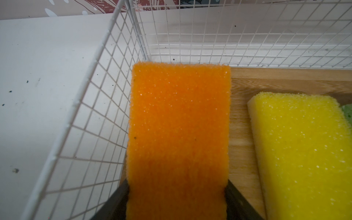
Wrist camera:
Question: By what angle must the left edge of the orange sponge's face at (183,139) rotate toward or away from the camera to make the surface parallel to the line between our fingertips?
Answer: turn it 1° toward the camera

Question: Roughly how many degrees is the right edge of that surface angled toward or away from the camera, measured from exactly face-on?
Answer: 4° away from the camera

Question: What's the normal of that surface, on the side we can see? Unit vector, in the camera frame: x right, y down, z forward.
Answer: (0.01, -0.09, -1.00)

